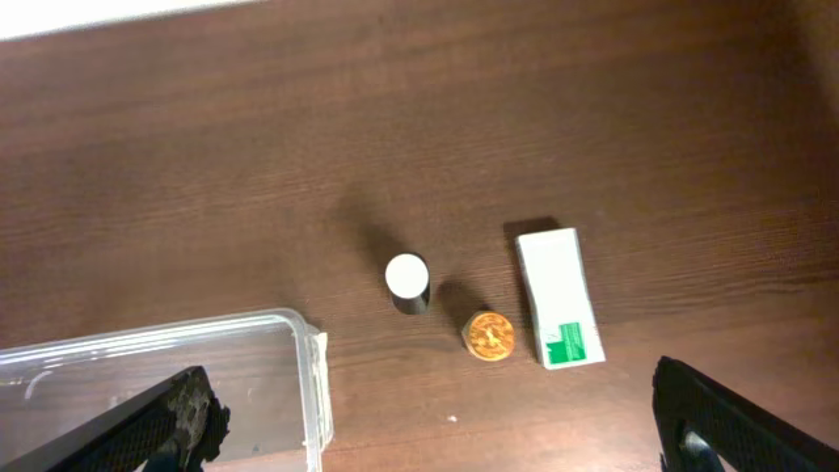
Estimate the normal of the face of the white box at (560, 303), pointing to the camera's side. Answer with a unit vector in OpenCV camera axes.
x=-0.04, y=-0.22, z=-0.97
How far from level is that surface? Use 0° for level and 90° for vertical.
2 deg
